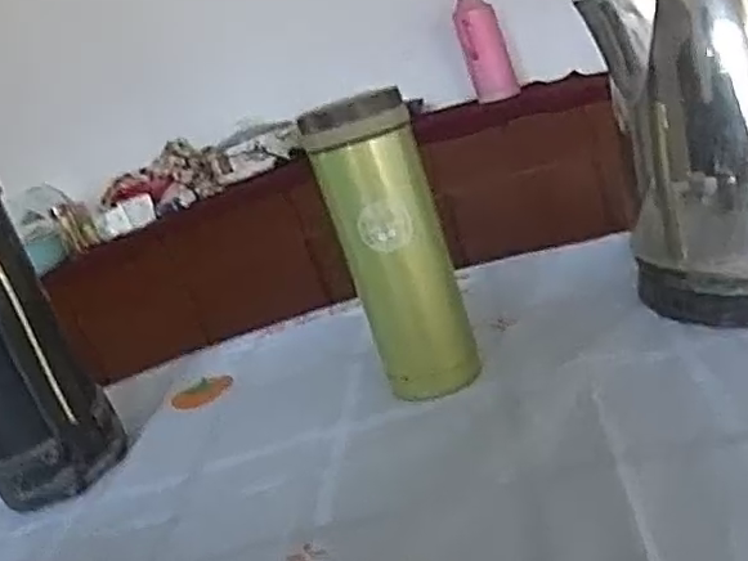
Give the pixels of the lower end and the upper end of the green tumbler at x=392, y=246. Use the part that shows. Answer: x=441, y=395 and x=342, y=99
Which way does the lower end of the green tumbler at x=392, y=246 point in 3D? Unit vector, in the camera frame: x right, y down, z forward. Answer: x=0.31, y=0.92, z=0.25
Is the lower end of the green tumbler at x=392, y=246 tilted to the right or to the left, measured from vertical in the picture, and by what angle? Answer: 18 degrees right
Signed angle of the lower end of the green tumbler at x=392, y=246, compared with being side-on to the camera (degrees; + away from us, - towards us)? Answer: 13
